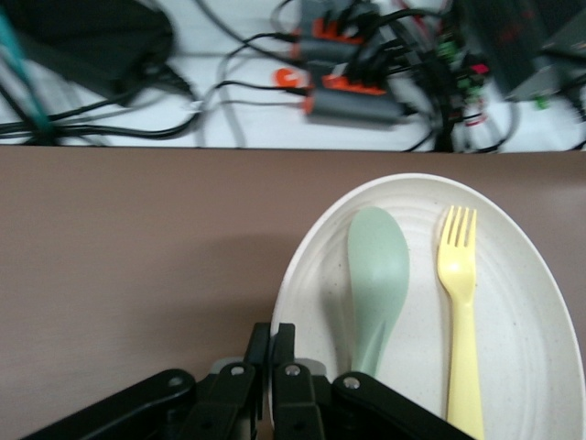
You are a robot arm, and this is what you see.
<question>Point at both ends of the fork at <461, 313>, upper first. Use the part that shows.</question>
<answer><454, 205> and <468, 437></answer>
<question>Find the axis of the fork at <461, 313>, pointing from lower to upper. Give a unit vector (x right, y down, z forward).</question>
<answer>x=0.05, y=-0.97, z=0.24</answer>
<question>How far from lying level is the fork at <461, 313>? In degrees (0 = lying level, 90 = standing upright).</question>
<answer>6 degrees</answer>
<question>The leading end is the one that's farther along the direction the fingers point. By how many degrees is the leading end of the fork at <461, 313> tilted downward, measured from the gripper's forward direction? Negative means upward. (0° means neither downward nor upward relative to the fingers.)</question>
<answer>-71</answer>
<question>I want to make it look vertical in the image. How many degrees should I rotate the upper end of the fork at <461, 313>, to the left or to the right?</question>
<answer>Turn it 3 degrees right</answer>
